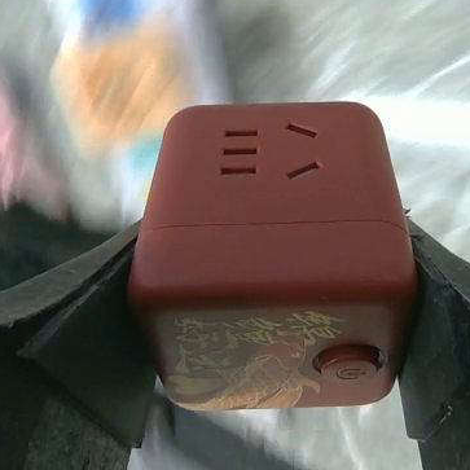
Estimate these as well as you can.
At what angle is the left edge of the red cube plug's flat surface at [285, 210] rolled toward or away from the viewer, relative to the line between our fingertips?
0 deg.
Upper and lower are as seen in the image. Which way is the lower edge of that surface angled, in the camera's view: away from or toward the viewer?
Toward.
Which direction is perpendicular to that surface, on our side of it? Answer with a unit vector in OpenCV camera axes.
[-0.09, -0.61, -0.79]
